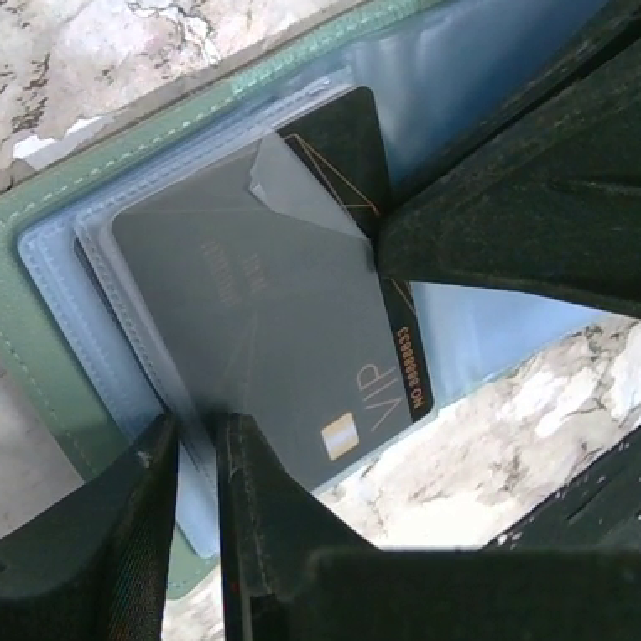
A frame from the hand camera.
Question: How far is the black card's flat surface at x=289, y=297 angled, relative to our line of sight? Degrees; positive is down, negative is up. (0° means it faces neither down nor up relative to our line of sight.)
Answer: 22

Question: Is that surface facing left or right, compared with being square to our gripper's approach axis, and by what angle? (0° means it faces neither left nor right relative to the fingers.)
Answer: Right by 28°.

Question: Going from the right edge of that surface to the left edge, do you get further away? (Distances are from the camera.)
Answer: Nope.

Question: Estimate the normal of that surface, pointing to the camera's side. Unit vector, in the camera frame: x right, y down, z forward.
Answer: x=0.53, y=0.34, z=-0.77

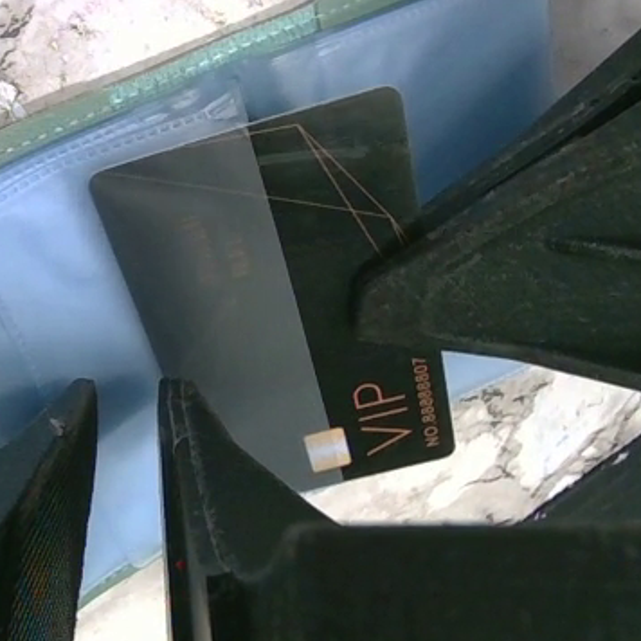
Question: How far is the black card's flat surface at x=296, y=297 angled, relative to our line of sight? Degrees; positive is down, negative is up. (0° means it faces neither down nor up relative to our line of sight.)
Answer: 25

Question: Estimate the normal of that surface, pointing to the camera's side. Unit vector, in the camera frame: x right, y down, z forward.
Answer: x=0.16, y=0.44, z=-0.88

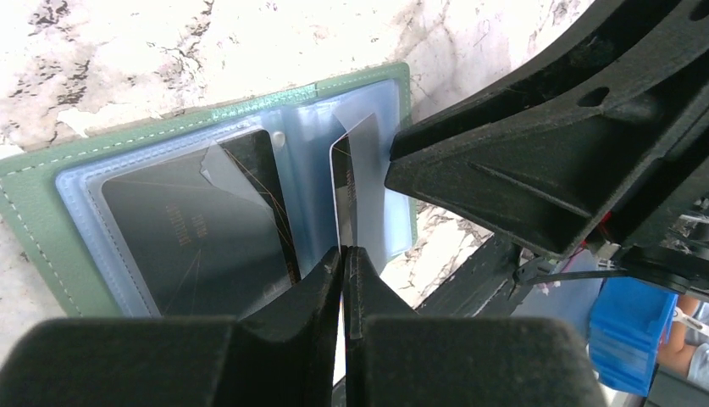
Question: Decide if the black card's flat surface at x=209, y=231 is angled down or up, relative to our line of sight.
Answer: Down.

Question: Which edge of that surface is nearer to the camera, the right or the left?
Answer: Left.

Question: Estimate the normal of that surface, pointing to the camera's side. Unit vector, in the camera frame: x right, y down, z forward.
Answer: x=0.68, y=0.26, z=-0.68

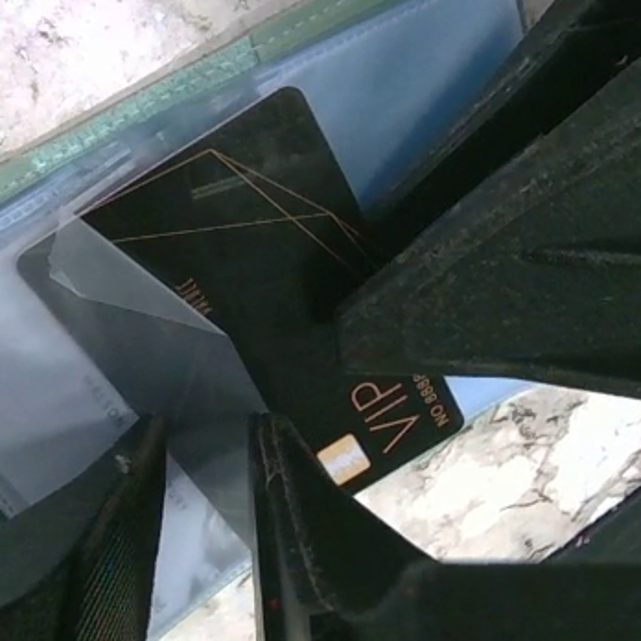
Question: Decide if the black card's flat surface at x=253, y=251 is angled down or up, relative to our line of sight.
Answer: Down.

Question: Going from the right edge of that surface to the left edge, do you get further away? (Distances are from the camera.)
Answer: Nope.

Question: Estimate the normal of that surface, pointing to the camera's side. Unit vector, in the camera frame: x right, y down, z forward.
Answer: x=0.32, y=0.32, z=-0.89

